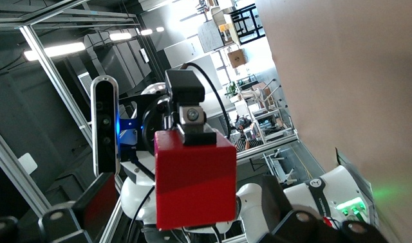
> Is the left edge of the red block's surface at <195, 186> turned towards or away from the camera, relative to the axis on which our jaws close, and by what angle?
towards by 7 degrees
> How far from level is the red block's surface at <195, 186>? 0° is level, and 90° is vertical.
80 degrees
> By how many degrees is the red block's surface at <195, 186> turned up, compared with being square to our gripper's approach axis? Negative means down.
0
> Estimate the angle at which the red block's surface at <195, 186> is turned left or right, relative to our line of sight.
right by 5 degrees
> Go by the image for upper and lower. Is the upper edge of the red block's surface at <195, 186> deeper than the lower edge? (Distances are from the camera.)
no
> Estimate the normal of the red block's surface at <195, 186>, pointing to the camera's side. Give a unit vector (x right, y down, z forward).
[0.12, 0.24, -0.96]
